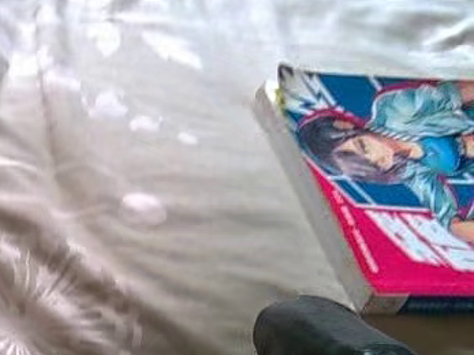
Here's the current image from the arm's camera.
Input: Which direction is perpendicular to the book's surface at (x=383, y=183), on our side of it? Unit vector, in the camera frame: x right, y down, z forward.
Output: (0.38, -0.67, -0.63)
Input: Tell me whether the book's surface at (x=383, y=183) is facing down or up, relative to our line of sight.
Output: Up.
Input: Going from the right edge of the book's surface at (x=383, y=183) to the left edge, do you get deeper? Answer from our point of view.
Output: No.
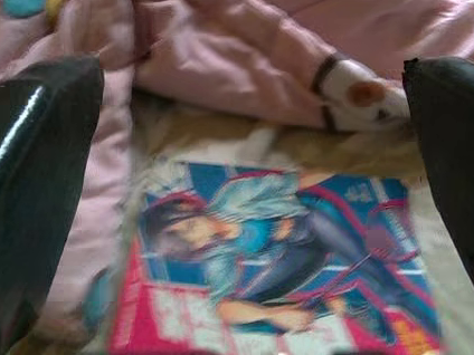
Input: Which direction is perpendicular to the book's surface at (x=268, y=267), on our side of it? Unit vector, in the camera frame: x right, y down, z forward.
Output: (0.08, -0.54, -0.84)
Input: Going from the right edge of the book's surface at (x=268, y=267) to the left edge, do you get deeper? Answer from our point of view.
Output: No.
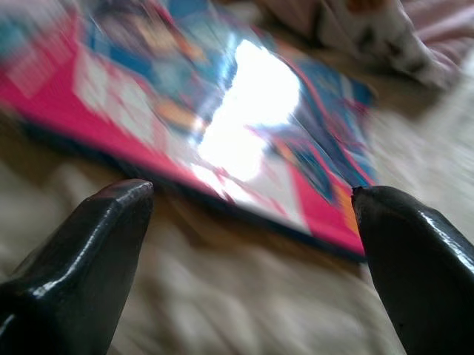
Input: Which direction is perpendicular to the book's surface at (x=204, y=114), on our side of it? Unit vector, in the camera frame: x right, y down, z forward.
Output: (0.41, -0.43, -0.80)
